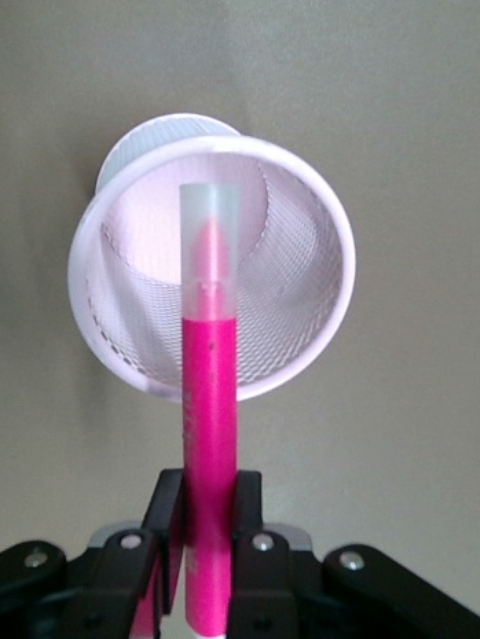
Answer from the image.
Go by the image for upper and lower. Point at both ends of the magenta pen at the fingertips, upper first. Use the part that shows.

(209, 183) and (210, 638)

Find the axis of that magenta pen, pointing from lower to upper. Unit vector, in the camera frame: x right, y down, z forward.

(0.00, -0.99, -0.12)

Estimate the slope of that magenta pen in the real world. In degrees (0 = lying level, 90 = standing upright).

18 degrees

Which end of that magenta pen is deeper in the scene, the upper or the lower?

lower

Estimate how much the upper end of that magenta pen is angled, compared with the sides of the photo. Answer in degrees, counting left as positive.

0

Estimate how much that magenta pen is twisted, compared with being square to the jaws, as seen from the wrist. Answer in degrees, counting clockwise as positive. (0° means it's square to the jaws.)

1

